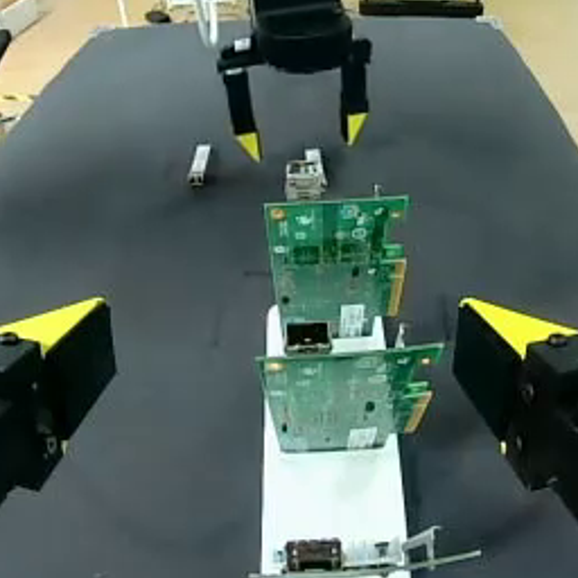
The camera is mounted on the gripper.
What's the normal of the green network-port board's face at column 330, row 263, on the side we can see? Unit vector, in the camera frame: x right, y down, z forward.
x=-0.01, y=0.80, z=-0.60
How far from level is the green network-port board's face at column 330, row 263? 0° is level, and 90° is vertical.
89 deg.
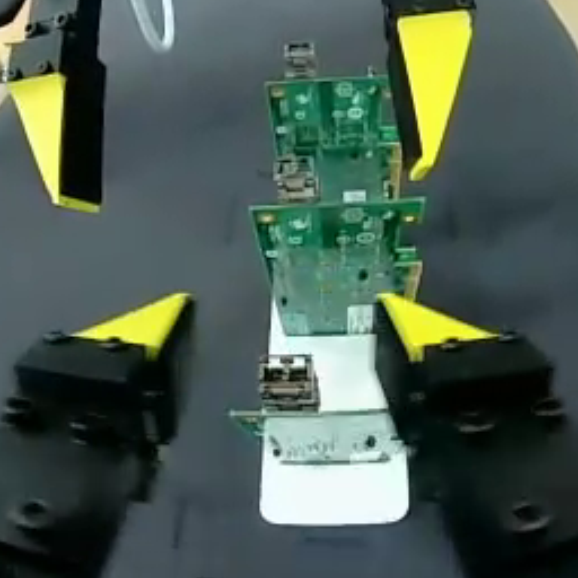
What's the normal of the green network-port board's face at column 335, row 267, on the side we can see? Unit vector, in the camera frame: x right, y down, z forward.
x=-0.05, y=0.87, z=-0.49
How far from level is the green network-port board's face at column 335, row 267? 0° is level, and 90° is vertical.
88 deg.
